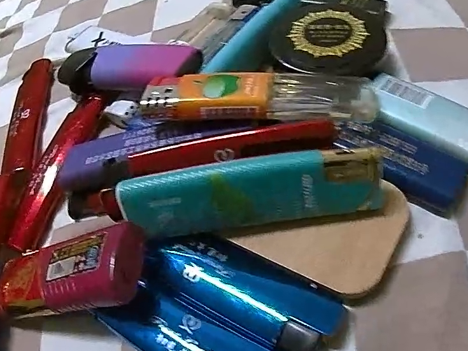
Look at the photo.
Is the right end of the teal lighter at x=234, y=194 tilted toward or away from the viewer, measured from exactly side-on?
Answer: Toward.
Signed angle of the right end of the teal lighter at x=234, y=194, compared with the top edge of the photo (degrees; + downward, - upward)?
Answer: -7
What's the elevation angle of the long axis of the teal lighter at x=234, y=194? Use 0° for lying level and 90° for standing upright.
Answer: 3 degrees.
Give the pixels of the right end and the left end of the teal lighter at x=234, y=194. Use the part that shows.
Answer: x=382, y=180 and x=89, y=216
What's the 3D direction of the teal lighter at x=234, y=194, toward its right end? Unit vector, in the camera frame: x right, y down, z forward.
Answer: x=0.98, y=-0.10, z=-0.15
